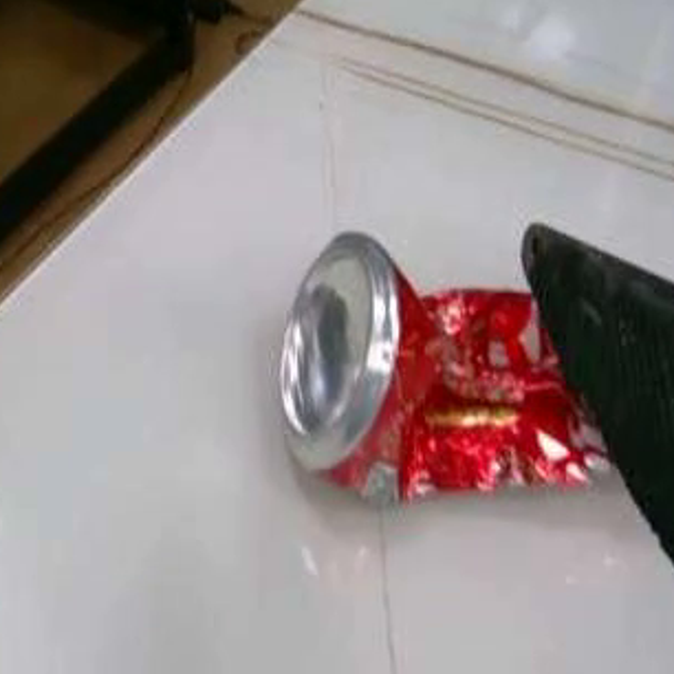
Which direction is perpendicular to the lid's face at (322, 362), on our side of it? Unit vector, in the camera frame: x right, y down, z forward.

x=-0.76, y=-0.23, z=-0.61

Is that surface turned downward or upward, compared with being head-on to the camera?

upward

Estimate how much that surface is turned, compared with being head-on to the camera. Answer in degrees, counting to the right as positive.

-52

